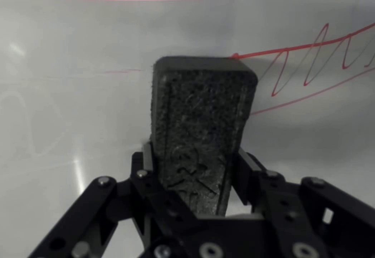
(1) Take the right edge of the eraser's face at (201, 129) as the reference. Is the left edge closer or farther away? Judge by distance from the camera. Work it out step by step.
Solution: Normal (right, down, forward): [0.22, 0.36, -0.91]
Result: Closer
